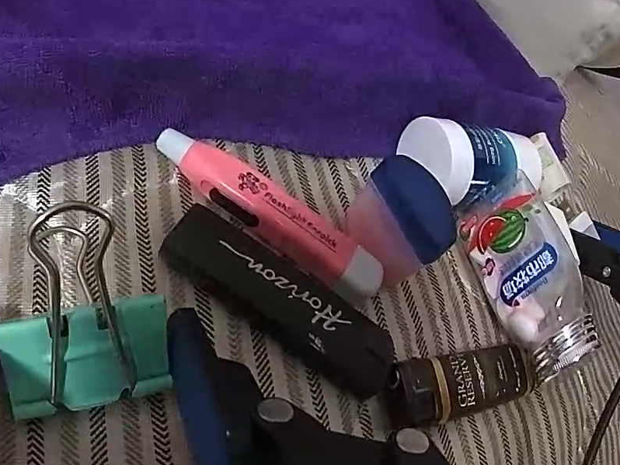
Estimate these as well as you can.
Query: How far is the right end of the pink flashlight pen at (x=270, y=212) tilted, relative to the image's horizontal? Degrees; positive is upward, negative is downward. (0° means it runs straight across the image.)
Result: -36
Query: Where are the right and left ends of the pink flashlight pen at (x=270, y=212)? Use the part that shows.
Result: (x=376, y=293) and (x=160, y=135)
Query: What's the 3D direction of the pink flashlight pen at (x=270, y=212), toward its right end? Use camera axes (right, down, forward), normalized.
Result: (0.81, 0.58, 0.08)
